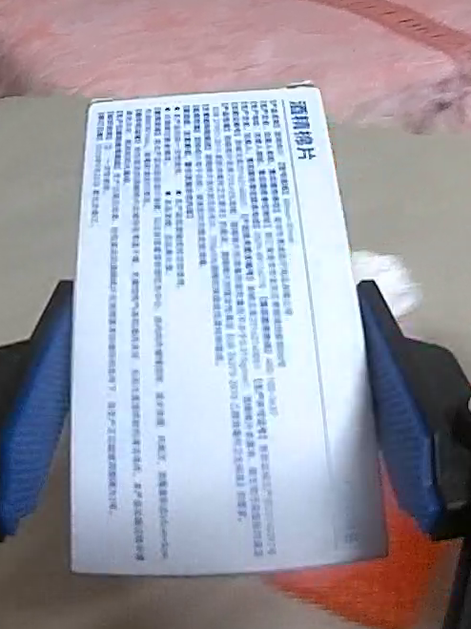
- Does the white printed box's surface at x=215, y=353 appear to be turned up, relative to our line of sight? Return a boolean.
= True
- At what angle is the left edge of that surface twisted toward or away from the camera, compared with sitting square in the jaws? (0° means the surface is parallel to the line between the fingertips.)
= 3 degrees away from the camera
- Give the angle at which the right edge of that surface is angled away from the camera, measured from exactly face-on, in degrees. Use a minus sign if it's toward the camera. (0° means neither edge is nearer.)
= -3
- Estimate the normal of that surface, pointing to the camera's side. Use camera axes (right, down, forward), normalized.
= [-0.02, -0.31, -0.95]
